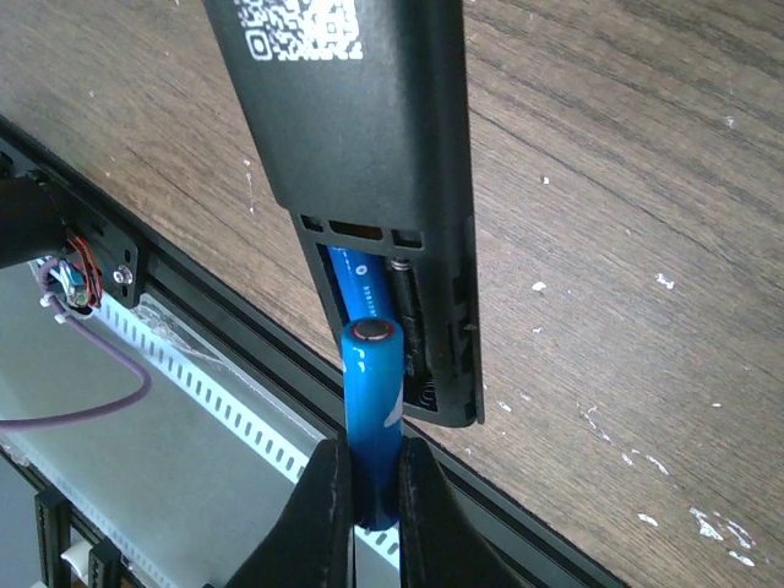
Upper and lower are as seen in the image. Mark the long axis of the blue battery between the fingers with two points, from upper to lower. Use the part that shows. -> [374, 318] and [375, 530]
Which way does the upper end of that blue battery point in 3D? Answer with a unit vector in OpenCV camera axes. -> x=0.01, y=-0.91, z=-0.41
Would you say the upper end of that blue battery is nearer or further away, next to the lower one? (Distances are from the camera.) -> nearer
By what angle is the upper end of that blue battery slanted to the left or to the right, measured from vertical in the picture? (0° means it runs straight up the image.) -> 0 degrees
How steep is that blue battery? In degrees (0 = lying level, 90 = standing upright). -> 0 degrees
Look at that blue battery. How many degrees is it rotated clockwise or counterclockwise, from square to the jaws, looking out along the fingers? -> clockwise by 1 degree
